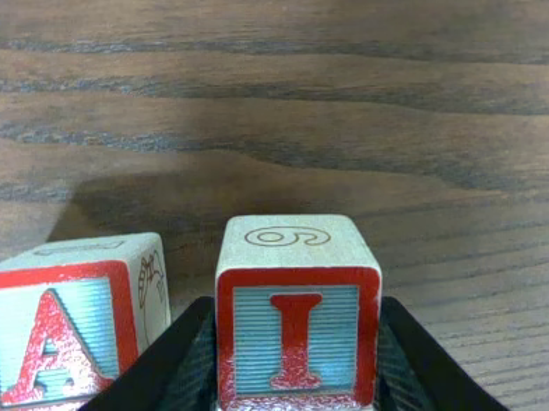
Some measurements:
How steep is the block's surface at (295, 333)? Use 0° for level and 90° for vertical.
7°
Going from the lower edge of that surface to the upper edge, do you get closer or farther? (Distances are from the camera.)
Closer
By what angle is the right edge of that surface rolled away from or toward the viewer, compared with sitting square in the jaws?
Away by 3°
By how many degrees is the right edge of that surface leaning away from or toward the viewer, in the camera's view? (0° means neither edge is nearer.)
Away by 4°
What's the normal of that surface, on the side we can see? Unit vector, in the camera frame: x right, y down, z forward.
[0.01, 0.23, -0.97]
